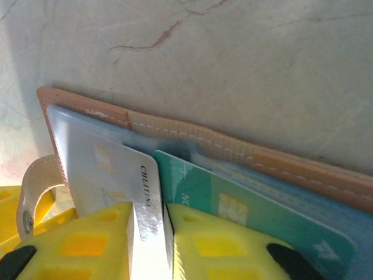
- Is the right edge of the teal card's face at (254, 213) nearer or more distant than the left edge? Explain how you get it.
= Normal (right, down, forward): (-0.57, 0.42, -0.71)
Result: Nearer
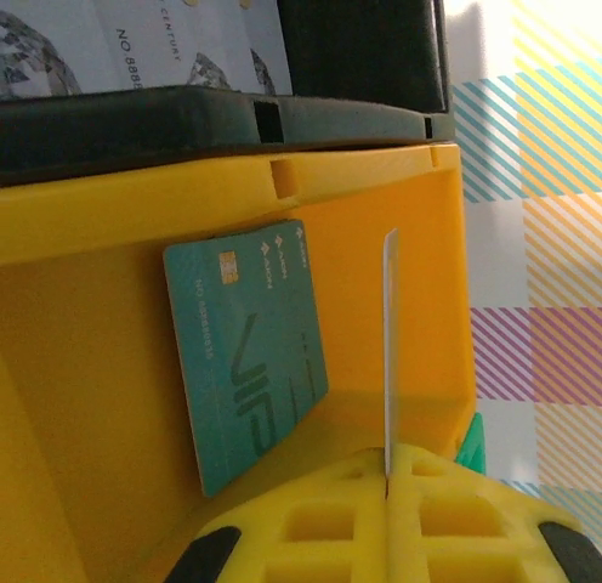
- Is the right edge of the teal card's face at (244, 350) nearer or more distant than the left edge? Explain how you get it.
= Normal (right, down, forward): (0.83, -0.01, -0.56)
Result: More distant
